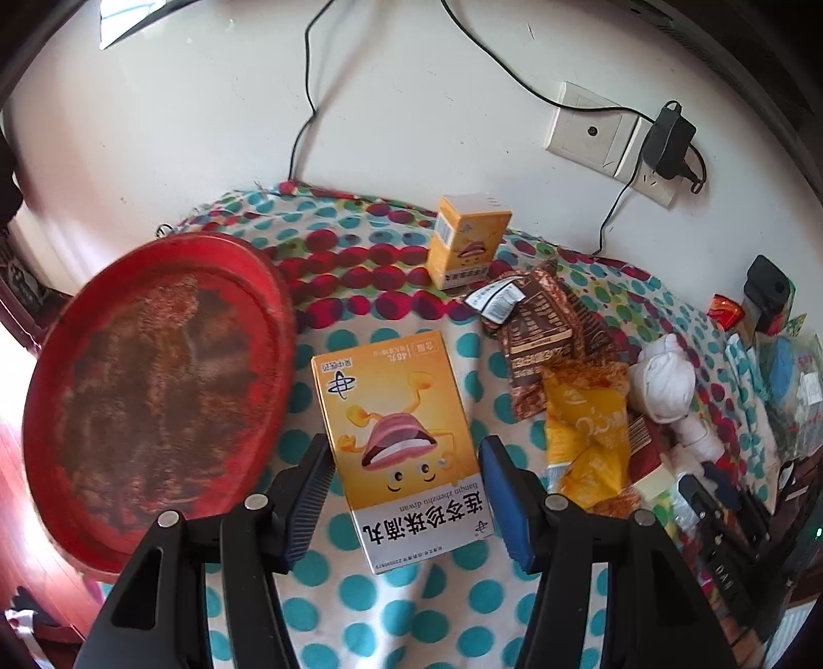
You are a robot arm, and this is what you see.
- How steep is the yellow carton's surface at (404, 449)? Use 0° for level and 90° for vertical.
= 17 degrees
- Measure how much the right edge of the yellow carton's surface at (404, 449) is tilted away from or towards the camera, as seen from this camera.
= 7 degrees away
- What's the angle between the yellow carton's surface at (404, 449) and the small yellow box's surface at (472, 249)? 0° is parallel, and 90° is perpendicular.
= 78 degrees
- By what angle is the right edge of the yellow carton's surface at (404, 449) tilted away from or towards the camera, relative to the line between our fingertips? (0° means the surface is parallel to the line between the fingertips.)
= 6 degrees away
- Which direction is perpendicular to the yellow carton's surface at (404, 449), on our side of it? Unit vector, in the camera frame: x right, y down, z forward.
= [0.13, -0.32, -0.94]
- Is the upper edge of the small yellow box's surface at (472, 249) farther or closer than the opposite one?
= closer
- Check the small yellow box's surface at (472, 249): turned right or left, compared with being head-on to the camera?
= right
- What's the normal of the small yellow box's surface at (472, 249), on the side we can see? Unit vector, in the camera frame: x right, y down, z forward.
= [0.38, 0.81, -0.45]
